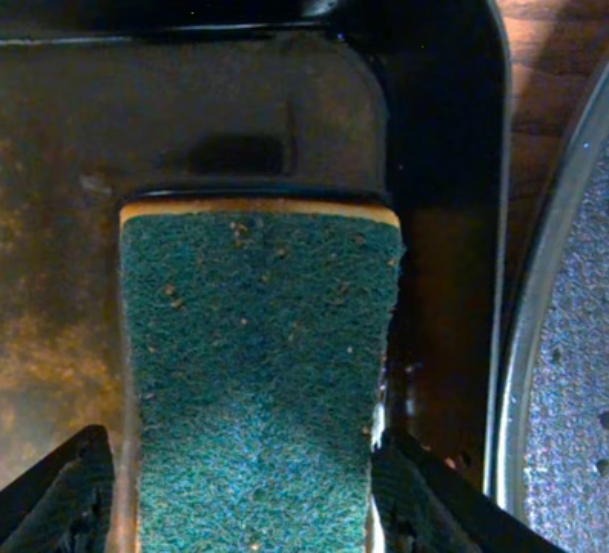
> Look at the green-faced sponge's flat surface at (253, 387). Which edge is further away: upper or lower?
the lower edge
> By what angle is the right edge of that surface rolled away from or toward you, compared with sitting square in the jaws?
1° away from me
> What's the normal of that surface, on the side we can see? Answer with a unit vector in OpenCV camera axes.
x=0.14, y=0.15, z=-0.98
